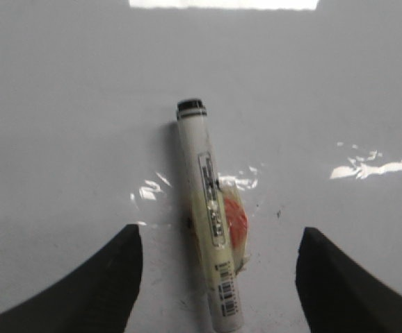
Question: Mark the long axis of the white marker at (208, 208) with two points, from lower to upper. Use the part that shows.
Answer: (229, 331) and (188, 99)

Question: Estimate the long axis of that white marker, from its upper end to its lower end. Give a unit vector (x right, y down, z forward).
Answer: (0.18, 0.98, -0.02)

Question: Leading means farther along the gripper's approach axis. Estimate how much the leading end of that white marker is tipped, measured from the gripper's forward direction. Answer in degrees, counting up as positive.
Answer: 67

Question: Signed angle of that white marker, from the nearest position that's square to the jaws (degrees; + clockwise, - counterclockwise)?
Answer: -13

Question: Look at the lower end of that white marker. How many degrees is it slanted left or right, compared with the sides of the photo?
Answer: right by 10°

